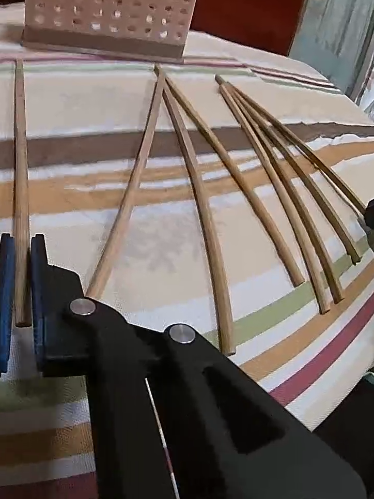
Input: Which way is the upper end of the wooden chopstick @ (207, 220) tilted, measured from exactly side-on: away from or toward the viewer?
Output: away from the viewer
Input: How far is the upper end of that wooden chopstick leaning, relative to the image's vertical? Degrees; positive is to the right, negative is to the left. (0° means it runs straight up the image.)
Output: -13
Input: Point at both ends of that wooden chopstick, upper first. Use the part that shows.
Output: (165, 89) and (228, 355)
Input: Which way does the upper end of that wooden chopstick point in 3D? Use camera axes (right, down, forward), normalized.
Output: (-0.16, -0.84, 0.52)
